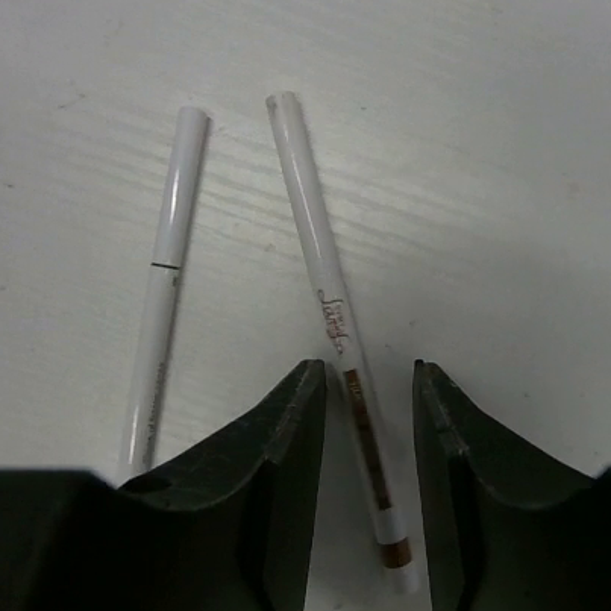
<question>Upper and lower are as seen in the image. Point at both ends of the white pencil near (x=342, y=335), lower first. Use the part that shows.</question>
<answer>(x=407, y=589) and (x=281, y=92)</answer>
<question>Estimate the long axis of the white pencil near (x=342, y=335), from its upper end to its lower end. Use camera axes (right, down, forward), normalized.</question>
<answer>[0.24, 0.97, -0.02]</answer>
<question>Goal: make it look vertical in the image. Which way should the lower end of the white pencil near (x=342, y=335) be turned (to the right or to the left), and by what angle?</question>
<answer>turn it 14 degrees to the left</answer>
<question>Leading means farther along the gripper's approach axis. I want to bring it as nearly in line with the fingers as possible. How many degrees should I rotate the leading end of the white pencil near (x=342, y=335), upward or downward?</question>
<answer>turn it 41 degrees downward</answer>
